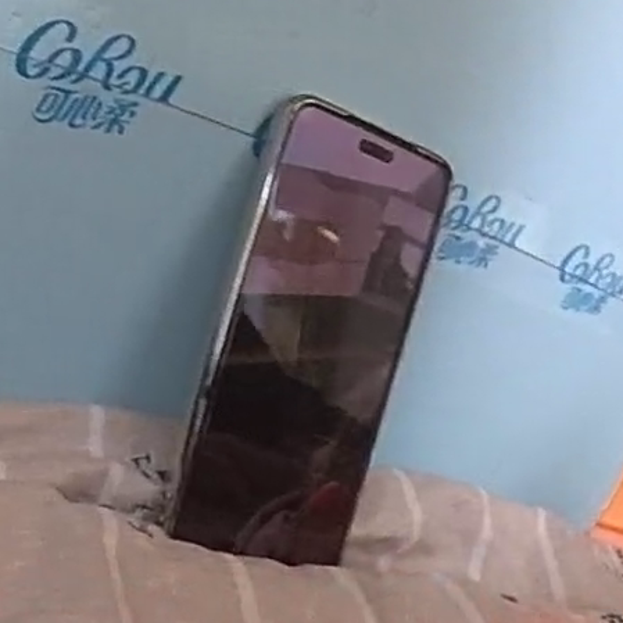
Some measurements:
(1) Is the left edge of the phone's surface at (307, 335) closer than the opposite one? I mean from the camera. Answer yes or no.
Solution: Yes.
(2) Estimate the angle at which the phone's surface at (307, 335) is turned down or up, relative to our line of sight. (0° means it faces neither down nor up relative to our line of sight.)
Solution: Down by 8 deg.
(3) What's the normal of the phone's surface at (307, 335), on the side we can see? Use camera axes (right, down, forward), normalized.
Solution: (0.56, 0.09, -0.82)
